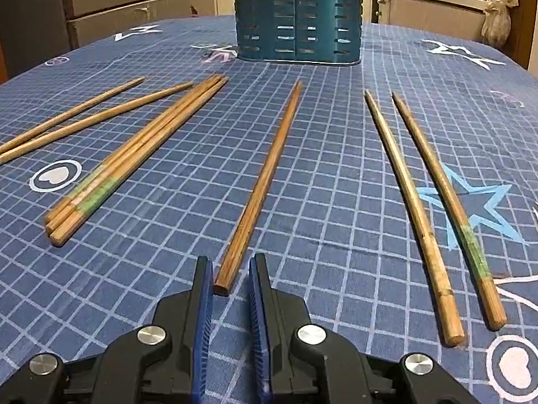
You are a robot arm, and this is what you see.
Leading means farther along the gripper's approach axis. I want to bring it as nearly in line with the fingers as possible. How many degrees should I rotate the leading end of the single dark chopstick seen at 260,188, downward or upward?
Turn it down by 18 degrees
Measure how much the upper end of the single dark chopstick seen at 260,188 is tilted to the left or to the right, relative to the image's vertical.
Right by 21 degrees
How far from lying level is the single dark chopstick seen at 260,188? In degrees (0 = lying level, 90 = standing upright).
0 degrees
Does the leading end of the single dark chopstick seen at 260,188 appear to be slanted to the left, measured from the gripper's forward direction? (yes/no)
No
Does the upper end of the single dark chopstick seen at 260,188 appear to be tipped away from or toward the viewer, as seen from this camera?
Away
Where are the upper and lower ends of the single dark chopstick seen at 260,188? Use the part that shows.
301,81 and 217,294
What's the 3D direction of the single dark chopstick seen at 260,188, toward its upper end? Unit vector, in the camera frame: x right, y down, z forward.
x=0.20, y=-0.58, z=0.79
